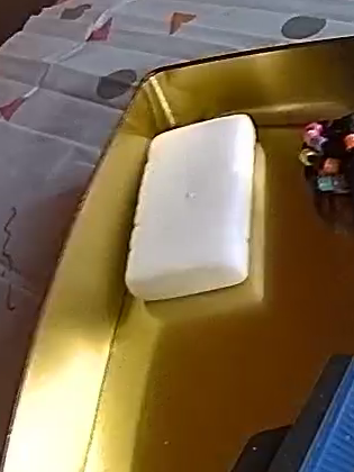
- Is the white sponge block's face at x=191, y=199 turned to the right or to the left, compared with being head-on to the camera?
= Left.
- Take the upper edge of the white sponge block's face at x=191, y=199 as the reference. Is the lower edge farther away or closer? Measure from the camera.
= Closer.
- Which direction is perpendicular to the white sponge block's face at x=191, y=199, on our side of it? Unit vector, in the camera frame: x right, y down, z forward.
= [-0.39, -0.58, -0.71]
